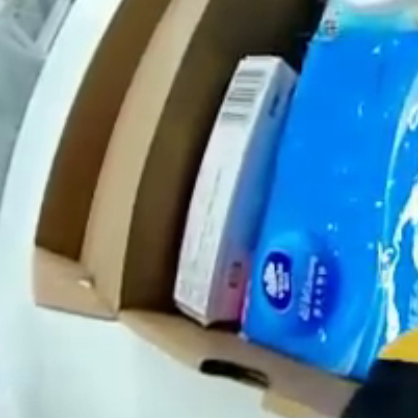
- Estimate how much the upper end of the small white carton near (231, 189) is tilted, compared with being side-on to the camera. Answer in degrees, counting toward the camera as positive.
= -6
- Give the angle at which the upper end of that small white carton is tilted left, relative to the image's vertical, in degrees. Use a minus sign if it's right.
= -13
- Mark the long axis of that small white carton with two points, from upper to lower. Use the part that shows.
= (271, 55) and (208, 325)
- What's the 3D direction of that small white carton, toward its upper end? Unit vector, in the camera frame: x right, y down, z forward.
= x=0.25, y=-0.97, z=0.04
